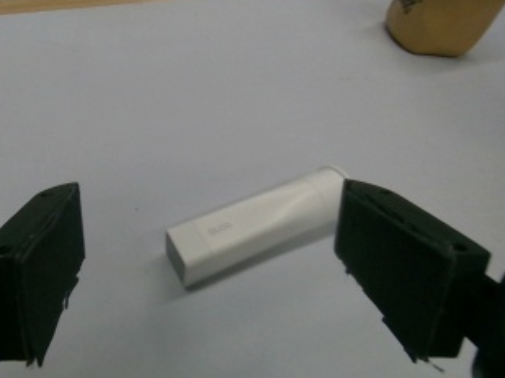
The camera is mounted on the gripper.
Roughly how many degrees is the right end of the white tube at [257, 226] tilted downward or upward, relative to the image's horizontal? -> 24 degrees upward.
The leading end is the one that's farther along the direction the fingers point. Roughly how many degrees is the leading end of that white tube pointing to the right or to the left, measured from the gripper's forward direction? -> 68 degrees to the right.
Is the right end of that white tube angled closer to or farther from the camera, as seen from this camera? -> Farther from the camera.
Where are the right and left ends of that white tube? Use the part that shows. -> [348, 184] and [172, 264]
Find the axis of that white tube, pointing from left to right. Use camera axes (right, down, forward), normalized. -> (0.82, -0.35, 0.46)
